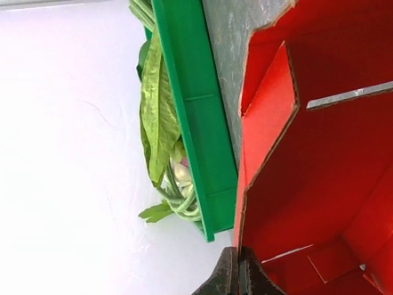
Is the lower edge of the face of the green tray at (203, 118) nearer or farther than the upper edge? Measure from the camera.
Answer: nearer
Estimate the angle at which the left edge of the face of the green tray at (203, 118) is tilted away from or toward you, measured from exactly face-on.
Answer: toward by 19°
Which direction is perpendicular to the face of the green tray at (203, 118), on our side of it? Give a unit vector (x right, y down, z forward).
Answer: x=0.30, y=-0.11, z=-0.95
